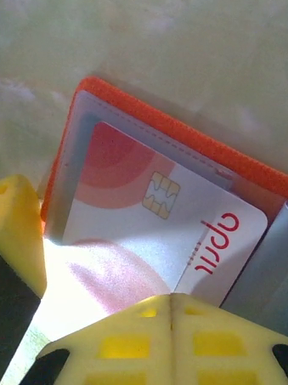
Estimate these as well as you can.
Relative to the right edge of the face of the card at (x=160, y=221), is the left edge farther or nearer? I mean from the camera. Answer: Farther
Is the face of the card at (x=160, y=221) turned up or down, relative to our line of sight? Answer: Down
